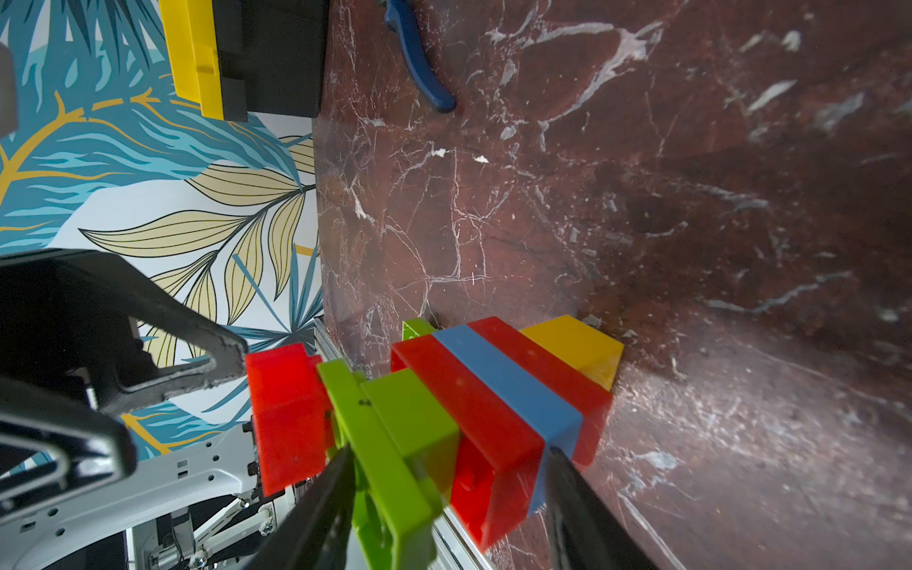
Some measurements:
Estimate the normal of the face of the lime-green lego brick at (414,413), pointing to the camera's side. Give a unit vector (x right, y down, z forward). (0.12, -0.91, -0.39)
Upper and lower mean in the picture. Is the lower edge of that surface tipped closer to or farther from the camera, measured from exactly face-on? closer to the camera
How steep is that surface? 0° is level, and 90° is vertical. 89 degrees
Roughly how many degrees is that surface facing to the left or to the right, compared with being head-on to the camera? to the right by 5 degrees
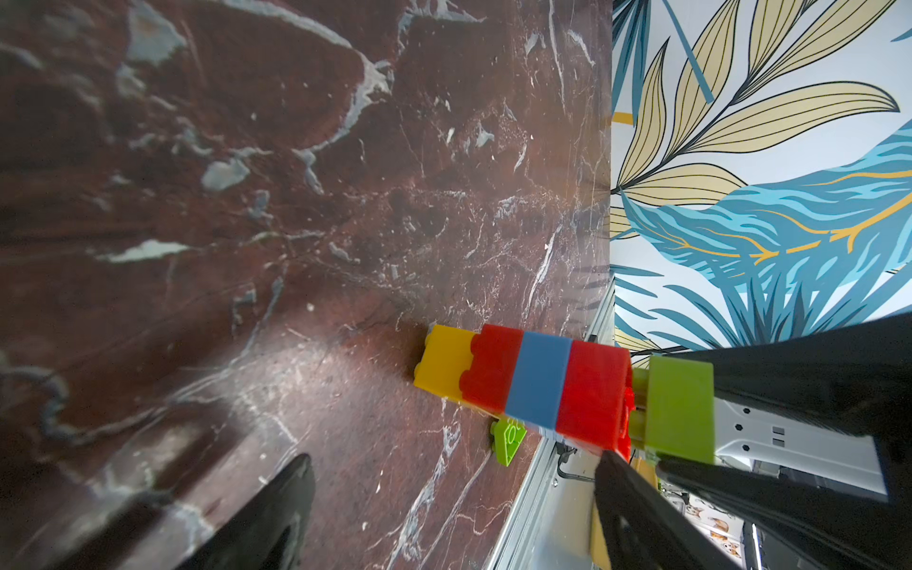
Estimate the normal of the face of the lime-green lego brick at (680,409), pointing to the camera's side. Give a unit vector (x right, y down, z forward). (-0.31, -0.47, -0.83)
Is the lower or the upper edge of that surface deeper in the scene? the upper edge
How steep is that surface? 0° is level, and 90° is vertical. 80 degrees
